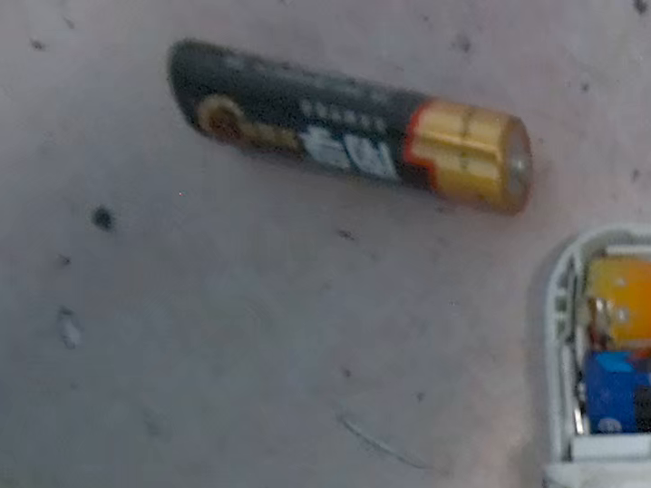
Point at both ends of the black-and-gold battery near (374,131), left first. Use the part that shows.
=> (170,81) and (532,171)
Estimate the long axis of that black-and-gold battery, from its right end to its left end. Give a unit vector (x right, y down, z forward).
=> [-0.79, -0.09, 0.60]
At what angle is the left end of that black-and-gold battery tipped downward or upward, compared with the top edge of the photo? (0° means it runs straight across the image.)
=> 14 degrees upward
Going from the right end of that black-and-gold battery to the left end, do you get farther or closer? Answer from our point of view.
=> Farther
